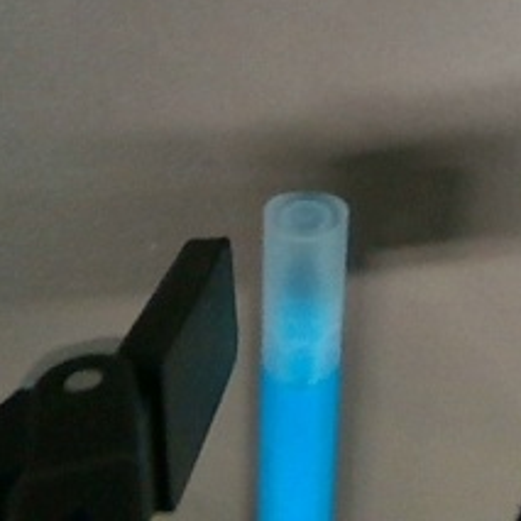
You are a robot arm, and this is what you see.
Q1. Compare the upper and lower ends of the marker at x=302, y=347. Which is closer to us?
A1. the upper end

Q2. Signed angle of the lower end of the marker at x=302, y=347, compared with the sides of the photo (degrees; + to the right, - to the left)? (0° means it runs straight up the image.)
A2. -2

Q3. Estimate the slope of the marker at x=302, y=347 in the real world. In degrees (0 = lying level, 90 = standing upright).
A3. 1°

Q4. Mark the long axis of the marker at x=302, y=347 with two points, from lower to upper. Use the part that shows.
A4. x=295, y=520 and x=308, y=194

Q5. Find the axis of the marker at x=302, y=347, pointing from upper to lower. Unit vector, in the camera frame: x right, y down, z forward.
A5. x=0.00, y=0.79, z=0.61

